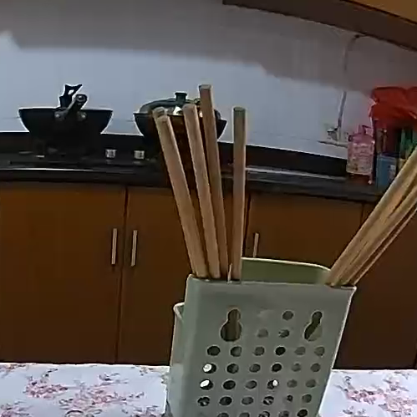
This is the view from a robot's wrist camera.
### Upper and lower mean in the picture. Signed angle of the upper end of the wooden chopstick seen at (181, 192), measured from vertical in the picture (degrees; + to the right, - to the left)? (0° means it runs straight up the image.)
-14

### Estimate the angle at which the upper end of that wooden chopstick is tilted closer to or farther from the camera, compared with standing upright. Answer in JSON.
{"direction": "closer", "degrees": 28}

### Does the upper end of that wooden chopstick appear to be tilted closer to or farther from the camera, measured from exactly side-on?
closer

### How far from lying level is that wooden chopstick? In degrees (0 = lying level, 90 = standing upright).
58 deg

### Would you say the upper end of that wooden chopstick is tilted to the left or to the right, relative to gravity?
left

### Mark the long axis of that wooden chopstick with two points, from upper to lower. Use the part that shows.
(159, 108) and (201, 277)

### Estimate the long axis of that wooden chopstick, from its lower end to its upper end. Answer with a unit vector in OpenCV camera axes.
x=-0.16, y=-0.81, z=-0.57

